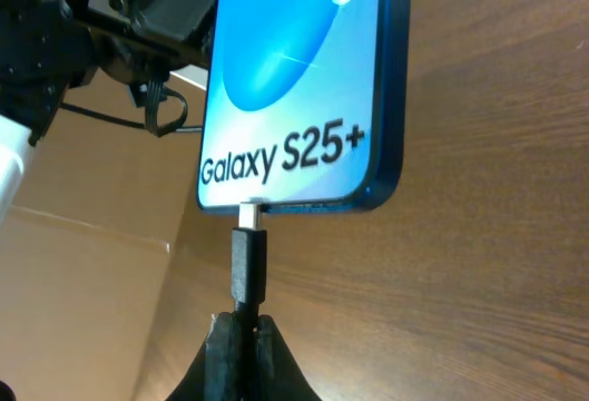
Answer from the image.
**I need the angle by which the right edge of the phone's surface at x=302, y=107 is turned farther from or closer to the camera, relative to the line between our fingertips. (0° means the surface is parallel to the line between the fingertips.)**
Closer by 50°.

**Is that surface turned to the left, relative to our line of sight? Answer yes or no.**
Yes.

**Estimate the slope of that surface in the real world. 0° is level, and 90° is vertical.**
10°.

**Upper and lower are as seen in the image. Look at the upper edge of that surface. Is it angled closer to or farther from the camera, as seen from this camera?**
Farther.

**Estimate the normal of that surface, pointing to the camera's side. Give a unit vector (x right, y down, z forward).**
[-0.69, -0.17, -0.70]

